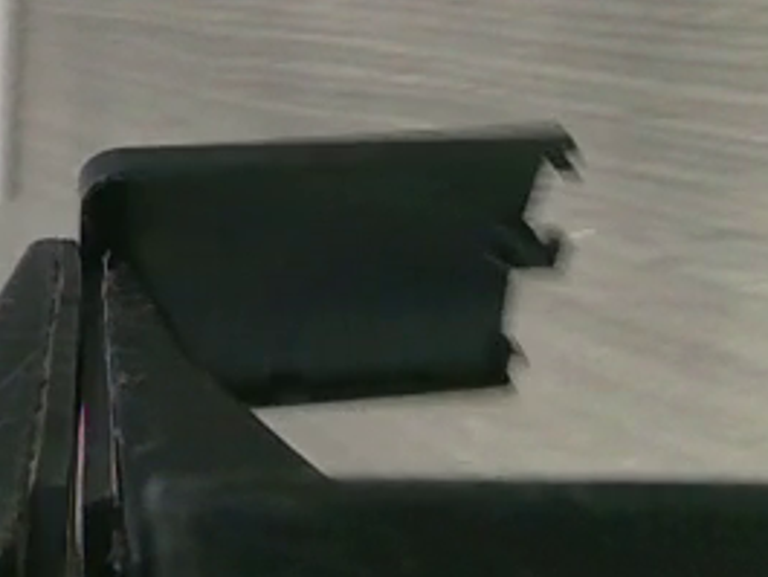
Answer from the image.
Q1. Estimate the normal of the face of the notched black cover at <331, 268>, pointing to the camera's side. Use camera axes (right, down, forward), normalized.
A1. x=0.22, y=0.54, z=-0.81

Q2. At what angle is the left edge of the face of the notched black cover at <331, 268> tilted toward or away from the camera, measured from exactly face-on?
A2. 13 degrees toward

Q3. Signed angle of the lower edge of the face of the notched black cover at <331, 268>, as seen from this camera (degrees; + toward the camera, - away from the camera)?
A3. -32

